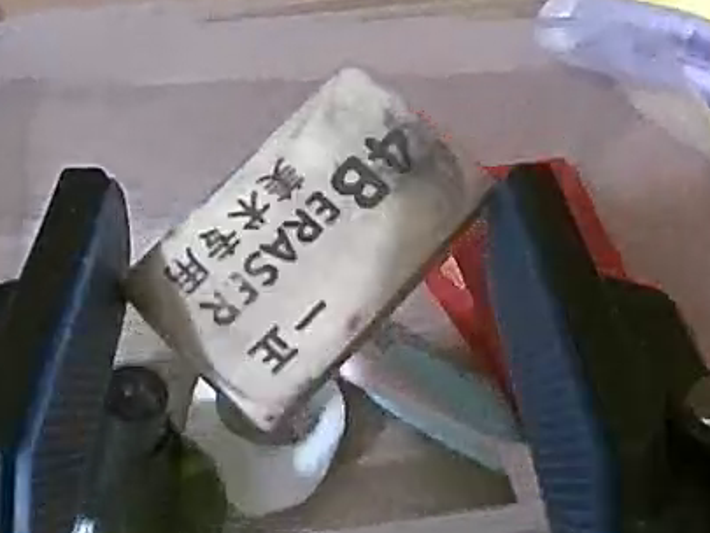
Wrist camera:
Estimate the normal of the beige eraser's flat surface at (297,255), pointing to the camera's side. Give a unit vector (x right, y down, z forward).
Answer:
x=-0.03, y=-0.33, z=-0.94
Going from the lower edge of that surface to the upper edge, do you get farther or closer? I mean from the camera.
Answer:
farther
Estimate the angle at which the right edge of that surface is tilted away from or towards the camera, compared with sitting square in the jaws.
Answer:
4° towards the camera
